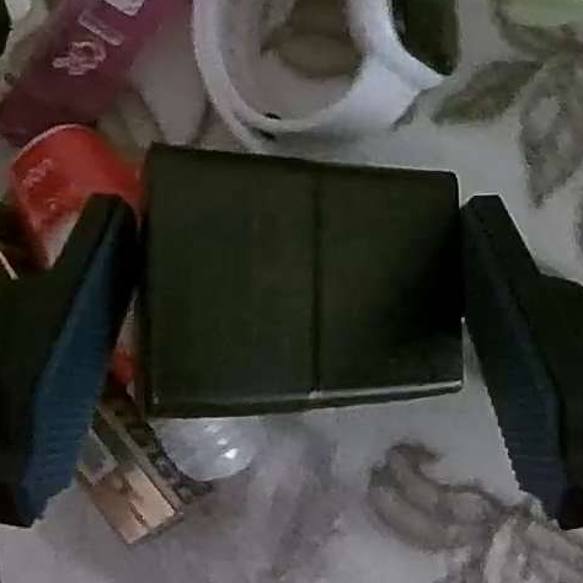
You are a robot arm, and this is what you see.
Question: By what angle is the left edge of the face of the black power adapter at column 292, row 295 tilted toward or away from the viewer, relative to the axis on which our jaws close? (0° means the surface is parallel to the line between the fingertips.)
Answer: 17° toward

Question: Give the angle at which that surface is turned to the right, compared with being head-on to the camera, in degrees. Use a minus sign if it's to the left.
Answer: 18

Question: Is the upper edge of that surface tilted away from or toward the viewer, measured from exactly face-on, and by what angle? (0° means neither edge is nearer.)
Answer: 6° away

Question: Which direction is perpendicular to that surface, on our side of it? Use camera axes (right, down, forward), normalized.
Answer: [0.30, -0.11, -0.95]

